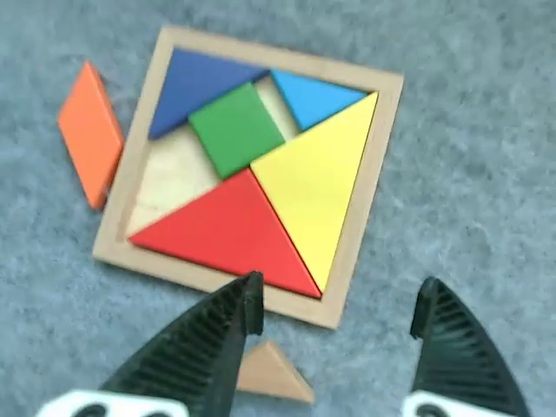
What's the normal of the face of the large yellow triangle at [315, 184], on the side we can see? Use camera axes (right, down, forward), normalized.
x=-0.09, y=-0.08, z=-0.99
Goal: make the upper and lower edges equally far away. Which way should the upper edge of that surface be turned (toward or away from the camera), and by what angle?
Turn it 8 degrees toward the camera
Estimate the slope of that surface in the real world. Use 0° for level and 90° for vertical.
1 degree
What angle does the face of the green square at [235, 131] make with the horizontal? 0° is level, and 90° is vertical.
1 degree
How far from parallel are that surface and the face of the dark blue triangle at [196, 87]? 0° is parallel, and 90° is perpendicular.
1 degree
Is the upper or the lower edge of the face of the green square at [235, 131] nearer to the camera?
Lower
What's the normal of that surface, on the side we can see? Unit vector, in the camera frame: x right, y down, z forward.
x=-0.11, y=-0.10, z=-0.99
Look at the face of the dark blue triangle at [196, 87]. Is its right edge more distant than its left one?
Nope
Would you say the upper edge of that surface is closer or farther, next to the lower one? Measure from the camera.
Farther
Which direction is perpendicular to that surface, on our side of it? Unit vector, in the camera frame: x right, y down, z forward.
x=-0.11, y=-0.09, z=-0.99
